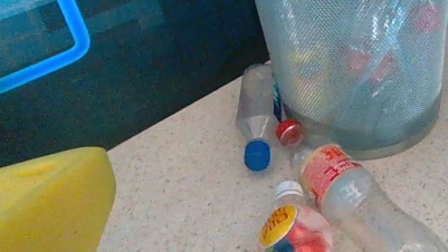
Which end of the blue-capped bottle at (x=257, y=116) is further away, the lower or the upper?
upper
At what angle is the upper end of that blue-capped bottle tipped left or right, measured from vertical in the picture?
2° left
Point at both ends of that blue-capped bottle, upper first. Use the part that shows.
(x=256, y=65) and (x=259, y=170)
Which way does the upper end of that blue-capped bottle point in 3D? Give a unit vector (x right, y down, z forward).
(0.02, -0.79, 0.61)
